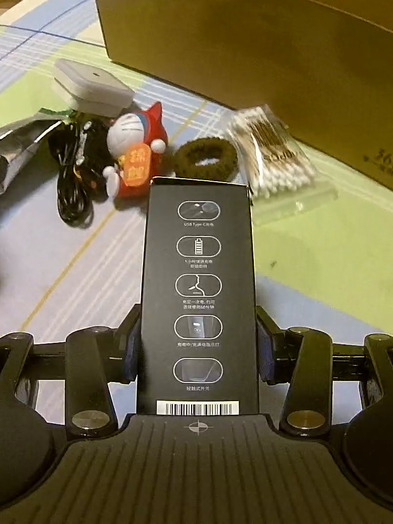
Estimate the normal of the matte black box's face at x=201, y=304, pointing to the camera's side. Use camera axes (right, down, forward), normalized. [0.02, -0.40, -0.92]
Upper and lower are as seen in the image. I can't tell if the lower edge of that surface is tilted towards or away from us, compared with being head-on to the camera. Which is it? towards
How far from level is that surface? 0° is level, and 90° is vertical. 3 degrees
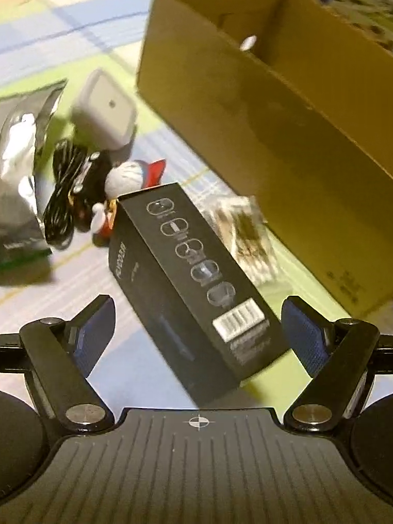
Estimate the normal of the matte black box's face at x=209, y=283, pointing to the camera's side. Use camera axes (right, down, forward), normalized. [0.22, -0.47, -0.85]
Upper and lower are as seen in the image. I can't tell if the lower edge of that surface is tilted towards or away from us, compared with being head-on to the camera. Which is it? towards
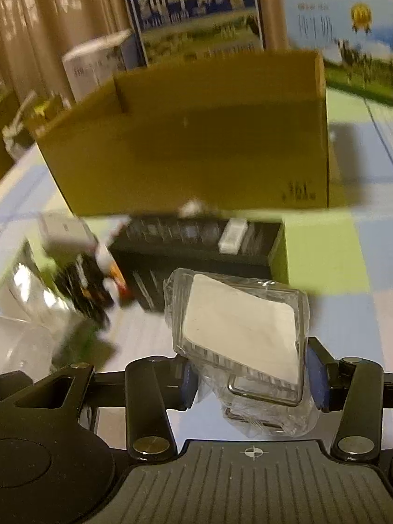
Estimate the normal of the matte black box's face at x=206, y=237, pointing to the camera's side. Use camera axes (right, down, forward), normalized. [-0.27, -0.66, -0.70]
